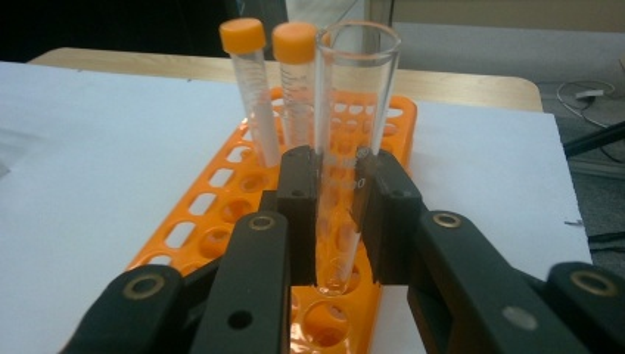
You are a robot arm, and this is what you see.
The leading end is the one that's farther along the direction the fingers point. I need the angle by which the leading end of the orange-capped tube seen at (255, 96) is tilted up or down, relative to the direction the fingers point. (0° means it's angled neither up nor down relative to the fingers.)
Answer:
68° down
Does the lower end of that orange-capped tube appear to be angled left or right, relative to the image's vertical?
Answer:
right
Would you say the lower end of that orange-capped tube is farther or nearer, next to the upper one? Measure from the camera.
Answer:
farther
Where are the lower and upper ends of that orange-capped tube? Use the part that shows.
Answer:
(271, 166) and (238, 18)
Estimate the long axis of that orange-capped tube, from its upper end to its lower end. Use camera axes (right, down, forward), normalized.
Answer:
(0.09, 0.76, 0.64)
